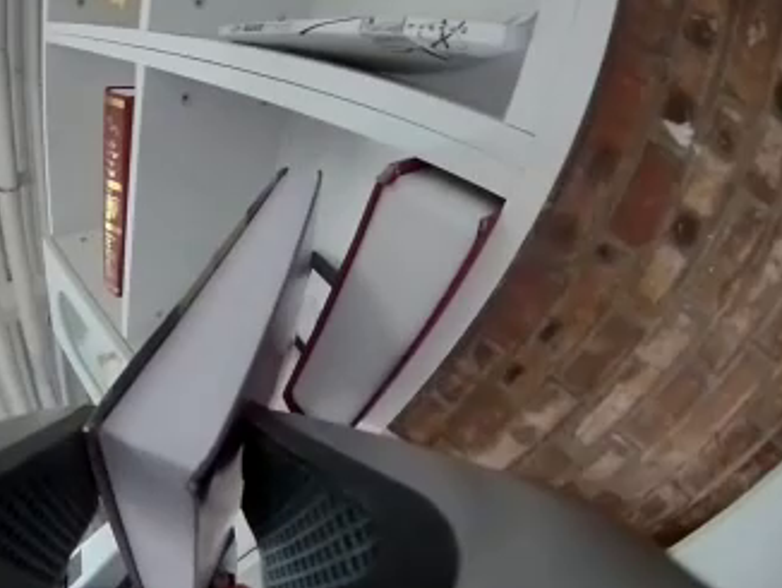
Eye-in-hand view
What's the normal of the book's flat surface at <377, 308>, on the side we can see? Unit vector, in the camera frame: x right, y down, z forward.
[-0.39, 0.34, -0.86]

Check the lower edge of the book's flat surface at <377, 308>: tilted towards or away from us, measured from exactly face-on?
away

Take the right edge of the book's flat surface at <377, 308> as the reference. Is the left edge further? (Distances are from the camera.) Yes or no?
yes

